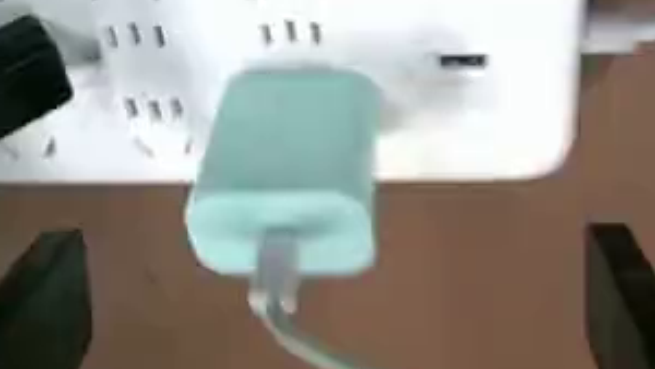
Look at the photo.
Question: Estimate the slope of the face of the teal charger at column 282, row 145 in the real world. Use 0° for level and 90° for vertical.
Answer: 88 deg.

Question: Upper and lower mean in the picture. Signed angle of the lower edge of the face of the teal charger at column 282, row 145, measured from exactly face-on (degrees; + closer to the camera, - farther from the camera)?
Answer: 43

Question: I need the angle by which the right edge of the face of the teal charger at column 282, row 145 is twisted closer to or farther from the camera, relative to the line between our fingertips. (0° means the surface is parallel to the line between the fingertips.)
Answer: Closer to the camera by 1 deg.

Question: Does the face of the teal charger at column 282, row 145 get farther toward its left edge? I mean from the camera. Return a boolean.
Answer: True

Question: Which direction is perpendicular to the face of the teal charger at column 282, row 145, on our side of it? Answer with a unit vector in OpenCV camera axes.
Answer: (-0.08, -0.64, -0.76)

